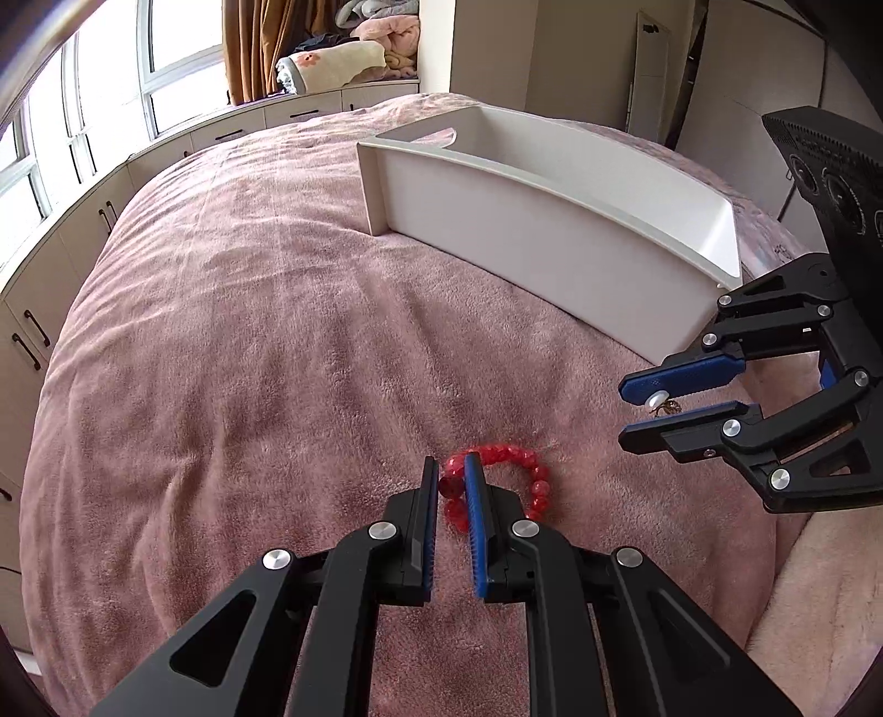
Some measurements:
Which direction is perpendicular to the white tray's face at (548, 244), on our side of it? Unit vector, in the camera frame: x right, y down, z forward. x=-0.61, y=0.71, z=-0.36
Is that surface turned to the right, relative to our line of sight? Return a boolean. False
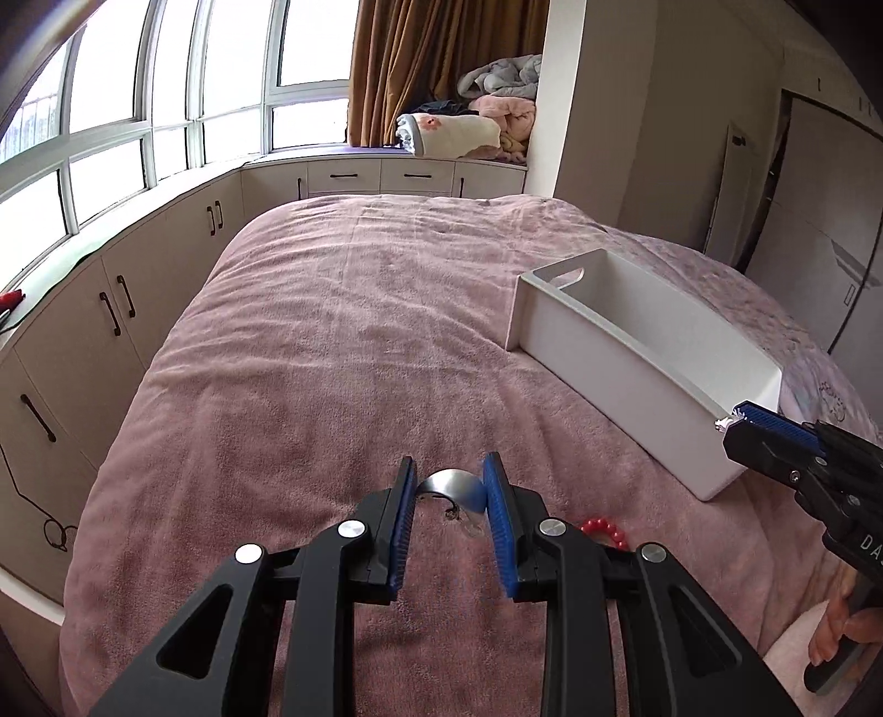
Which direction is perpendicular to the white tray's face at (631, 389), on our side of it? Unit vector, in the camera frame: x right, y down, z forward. x=-0.80, y=0.46, z=-0.39
